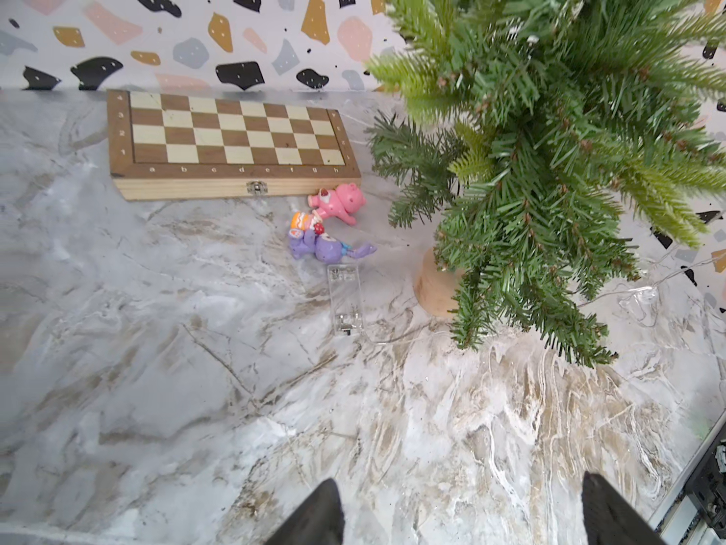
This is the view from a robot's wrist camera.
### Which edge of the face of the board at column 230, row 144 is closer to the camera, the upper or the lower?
lower

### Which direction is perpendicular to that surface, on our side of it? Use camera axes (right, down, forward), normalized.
(0.13, -0.52, -0.84)

